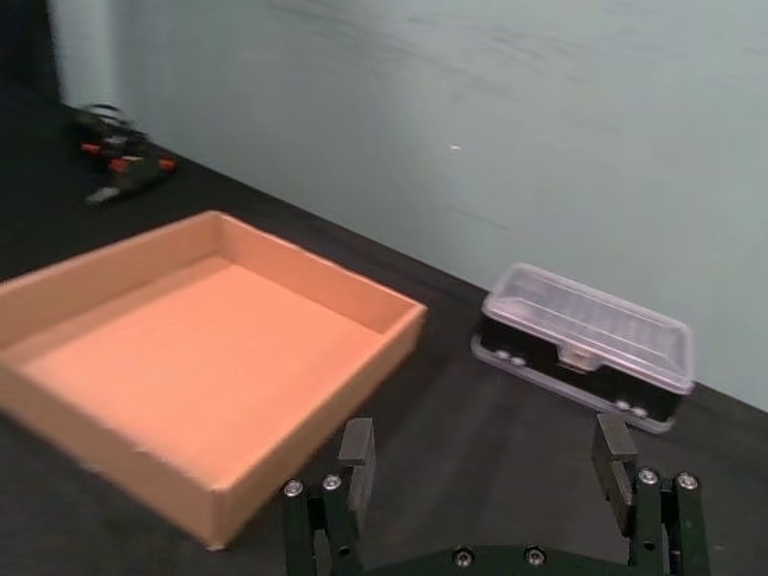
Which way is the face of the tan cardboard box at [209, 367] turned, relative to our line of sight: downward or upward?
Up.

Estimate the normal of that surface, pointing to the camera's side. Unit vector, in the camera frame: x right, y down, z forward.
(0.18, -0.83, -0.53)

